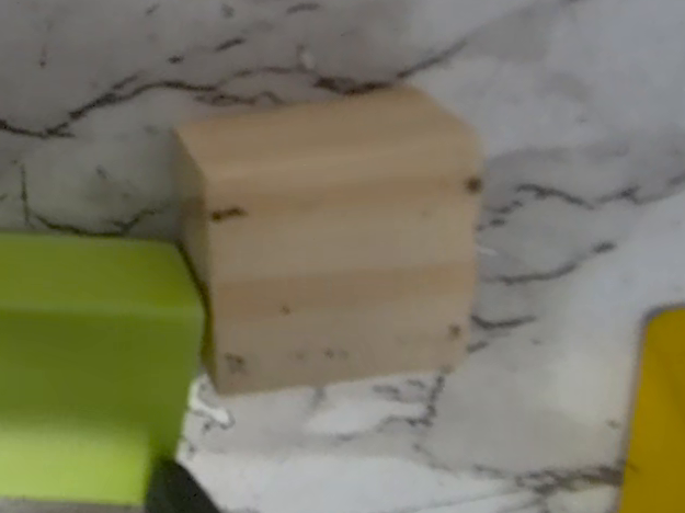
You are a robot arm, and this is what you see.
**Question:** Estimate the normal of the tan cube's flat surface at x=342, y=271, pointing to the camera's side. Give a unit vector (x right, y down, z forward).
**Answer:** x=0.39, y=0.51, z=-0.76

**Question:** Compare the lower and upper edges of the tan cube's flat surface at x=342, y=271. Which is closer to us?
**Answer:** upper

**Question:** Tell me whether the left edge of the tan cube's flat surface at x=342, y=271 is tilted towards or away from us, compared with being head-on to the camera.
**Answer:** towards

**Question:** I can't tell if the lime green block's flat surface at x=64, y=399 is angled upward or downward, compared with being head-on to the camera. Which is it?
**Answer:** down

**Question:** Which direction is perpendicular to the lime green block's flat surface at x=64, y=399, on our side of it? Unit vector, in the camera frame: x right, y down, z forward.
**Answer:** x=0.39, y=0.52, z=-0.76

